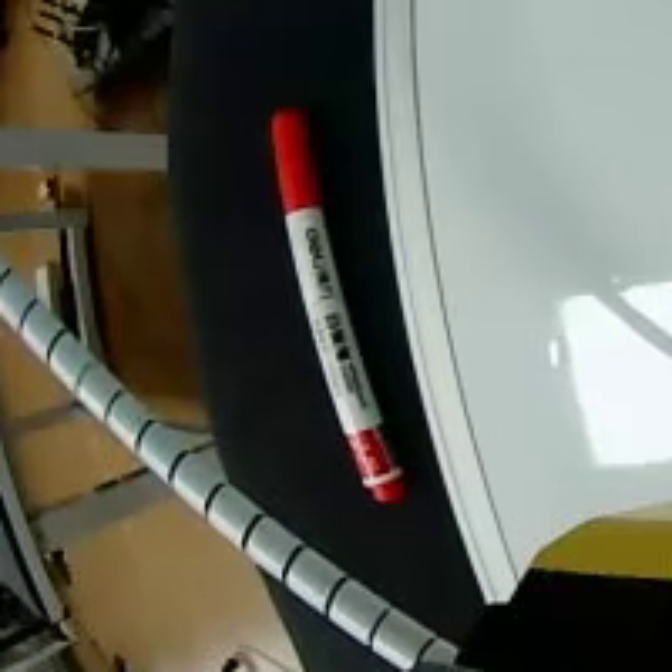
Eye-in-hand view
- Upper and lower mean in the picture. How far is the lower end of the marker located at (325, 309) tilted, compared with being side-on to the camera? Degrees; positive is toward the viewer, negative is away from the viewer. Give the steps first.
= Ends: lower (392, 502); upper (286, 110)
Axis, upper to lower (right, down, forward): x=0.28, y=0.96, z=-0.05
Result: 5
